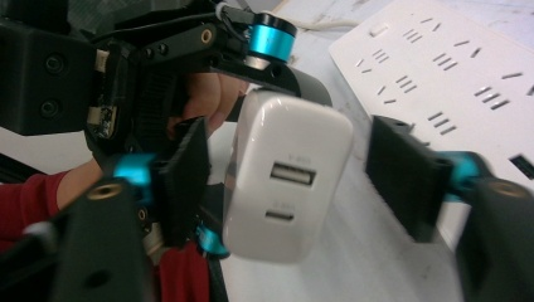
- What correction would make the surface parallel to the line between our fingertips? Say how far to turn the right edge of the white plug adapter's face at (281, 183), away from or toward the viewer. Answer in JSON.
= {"turn": "toward", "degrees": 2}
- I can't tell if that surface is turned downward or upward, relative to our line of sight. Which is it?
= Down.
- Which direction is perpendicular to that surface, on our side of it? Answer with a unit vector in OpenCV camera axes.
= [0.03, 0.26, -0.97]
